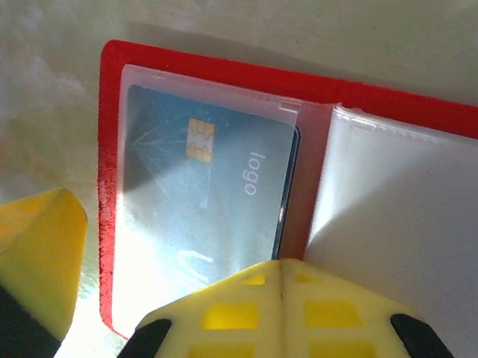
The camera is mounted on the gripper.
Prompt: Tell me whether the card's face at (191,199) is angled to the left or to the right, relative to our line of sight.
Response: left

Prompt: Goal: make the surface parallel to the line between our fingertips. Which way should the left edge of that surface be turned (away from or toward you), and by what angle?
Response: turn it toward me by 25 degrees

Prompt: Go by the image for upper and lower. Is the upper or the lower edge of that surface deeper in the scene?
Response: lower

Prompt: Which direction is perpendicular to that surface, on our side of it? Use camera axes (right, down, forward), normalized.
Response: (-0.51, 0.29, -0.81)

